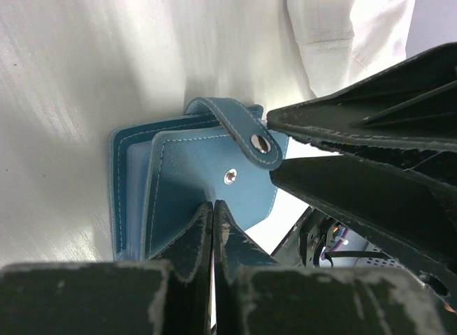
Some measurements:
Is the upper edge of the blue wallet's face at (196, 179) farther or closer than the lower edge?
Closer
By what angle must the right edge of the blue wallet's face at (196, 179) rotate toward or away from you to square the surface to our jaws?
Turn it 46° toward me
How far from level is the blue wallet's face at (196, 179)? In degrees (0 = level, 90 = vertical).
4°
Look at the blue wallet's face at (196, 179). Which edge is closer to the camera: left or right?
Left
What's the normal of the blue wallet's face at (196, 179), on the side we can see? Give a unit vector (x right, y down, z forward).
[0.75, 0.35, -0.56]
